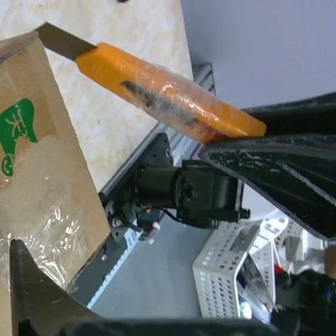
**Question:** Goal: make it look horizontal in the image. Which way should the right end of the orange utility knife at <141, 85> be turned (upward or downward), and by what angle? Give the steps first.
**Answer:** Ends: right <254, 147>; left <37, 28>
Result: turn it 29° up

